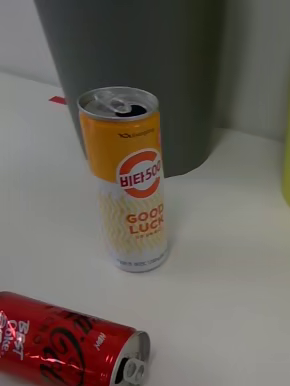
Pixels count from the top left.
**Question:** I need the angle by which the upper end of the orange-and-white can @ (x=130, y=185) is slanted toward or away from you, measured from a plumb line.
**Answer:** 1° away from me

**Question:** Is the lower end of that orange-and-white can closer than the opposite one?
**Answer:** no

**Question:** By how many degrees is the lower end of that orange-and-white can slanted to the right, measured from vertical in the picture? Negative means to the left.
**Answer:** 10

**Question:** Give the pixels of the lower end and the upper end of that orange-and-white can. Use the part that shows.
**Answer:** (x=145, y=270) and (x=113, y=87)

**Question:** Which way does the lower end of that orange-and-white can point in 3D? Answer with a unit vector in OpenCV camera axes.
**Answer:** (0.10, 0.85, 0.51)

